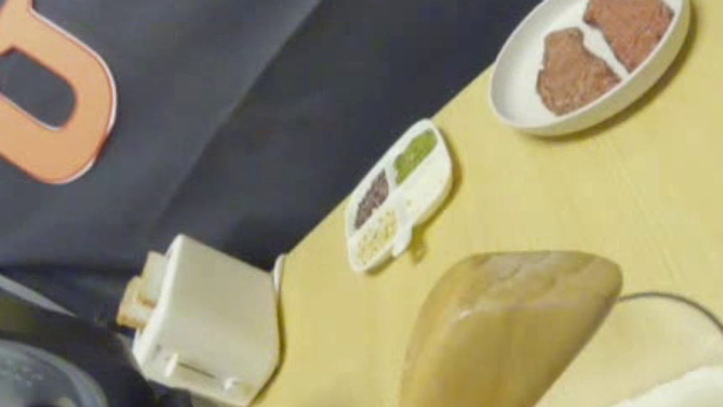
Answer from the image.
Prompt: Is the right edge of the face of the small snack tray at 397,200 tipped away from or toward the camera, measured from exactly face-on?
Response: Toward.

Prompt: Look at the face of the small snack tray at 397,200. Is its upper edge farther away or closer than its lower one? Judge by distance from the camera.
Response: Farther away.

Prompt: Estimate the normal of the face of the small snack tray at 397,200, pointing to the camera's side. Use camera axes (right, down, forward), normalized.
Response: [-0.81, -0.44, -0.39]

